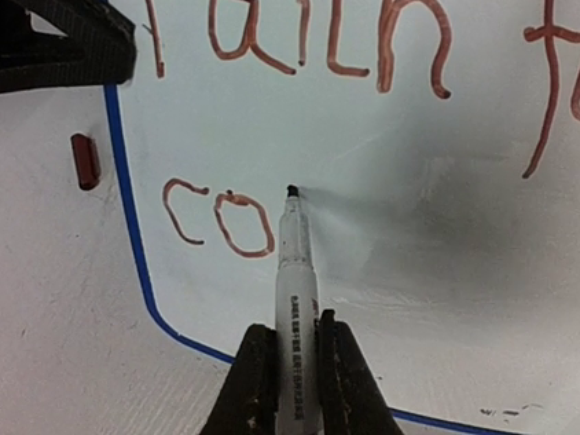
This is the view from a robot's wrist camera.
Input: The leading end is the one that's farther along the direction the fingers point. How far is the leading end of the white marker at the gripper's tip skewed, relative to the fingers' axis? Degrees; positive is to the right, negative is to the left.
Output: -1
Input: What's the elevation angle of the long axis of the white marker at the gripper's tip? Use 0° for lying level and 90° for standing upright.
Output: 31°.
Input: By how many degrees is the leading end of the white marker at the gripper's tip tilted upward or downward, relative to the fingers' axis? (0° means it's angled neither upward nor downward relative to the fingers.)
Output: Down by 2°.
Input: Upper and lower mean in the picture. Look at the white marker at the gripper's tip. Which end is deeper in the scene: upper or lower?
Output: Upper.
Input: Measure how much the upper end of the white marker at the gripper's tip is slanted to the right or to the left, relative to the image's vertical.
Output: Left by 1°.
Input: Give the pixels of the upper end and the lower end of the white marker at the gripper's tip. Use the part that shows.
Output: [292, 186] and [299, 434]
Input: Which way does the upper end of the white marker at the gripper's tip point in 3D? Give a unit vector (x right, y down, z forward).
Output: [-0.01, -0.62, 0.79]
